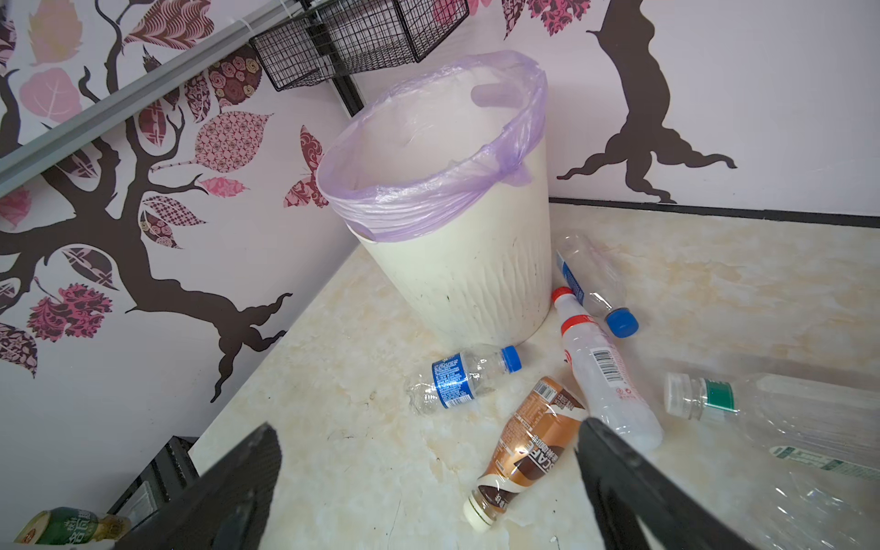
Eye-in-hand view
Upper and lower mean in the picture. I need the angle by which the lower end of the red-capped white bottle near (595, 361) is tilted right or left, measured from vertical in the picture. 28° right
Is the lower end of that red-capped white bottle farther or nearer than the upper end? nearer
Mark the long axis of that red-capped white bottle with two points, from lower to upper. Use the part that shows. (643, 452) and (557, 288)
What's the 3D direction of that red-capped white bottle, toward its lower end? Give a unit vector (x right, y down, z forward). [0.04, 0.60, -0.80]
